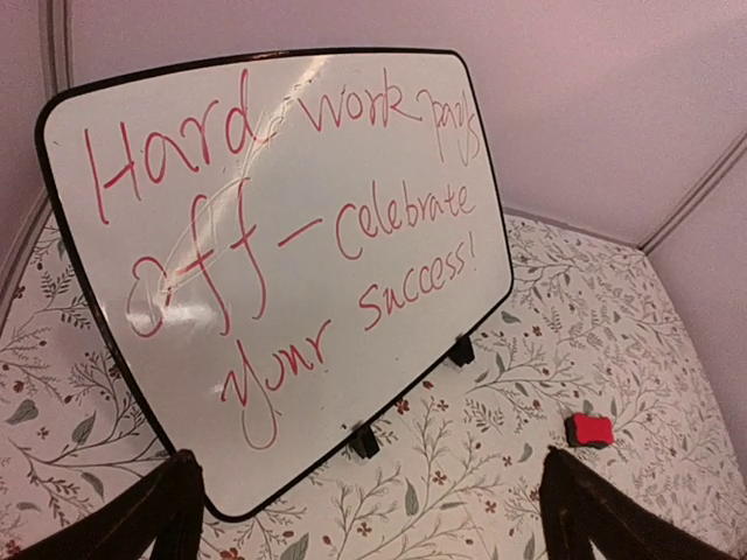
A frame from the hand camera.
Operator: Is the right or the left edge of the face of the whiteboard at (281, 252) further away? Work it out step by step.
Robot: Normal (right, down, forward): [0.68, 0.05, -0.73]
Result: Right.
